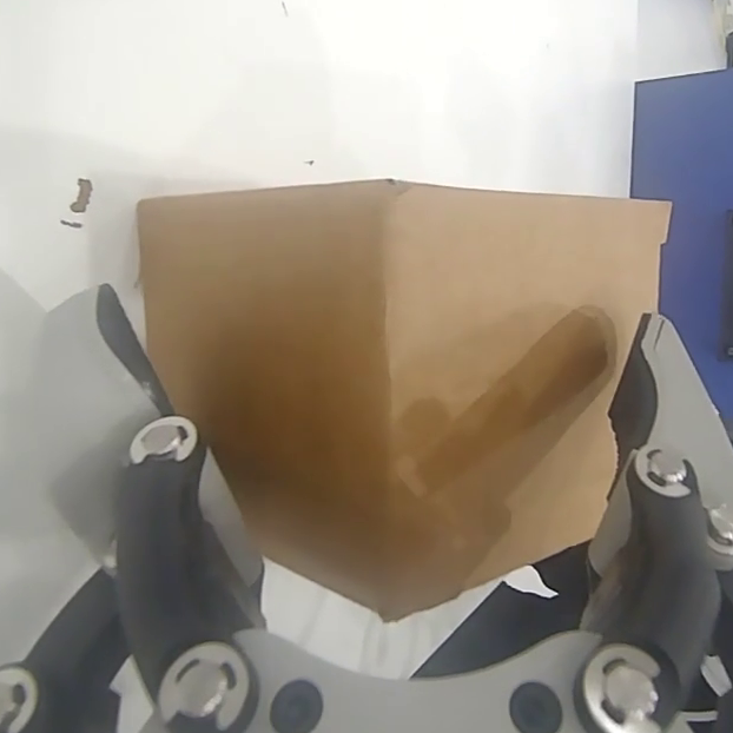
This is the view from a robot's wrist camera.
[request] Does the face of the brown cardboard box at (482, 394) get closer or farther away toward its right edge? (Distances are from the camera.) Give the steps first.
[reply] Normal (right, down, forward): [0.53, 0.19, -0.83]
Result: Farther away
